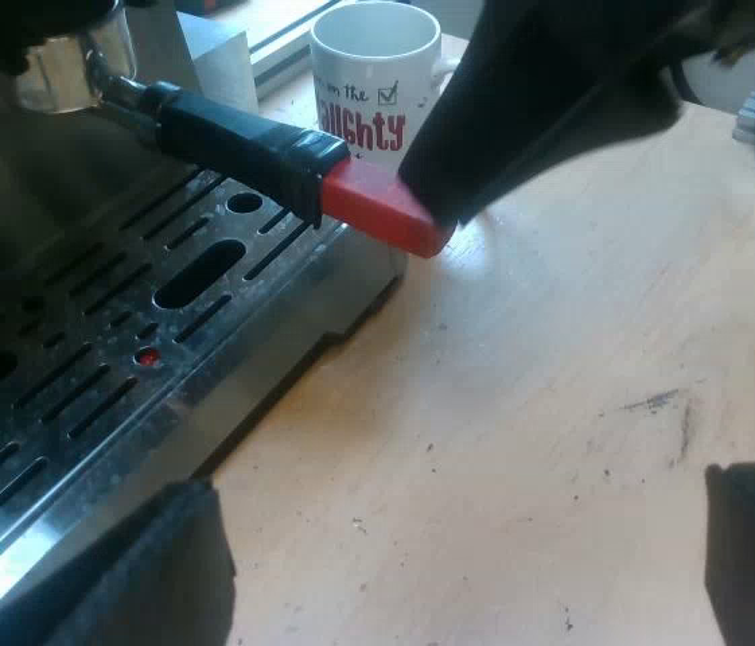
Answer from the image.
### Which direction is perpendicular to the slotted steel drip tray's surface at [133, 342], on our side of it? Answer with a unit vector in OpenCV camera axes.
(-0.03, -0.72, -0.69)

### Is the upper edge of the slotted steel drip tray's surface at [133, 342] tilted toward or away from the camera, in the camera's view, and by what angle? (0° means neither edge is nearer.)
46 degrees away

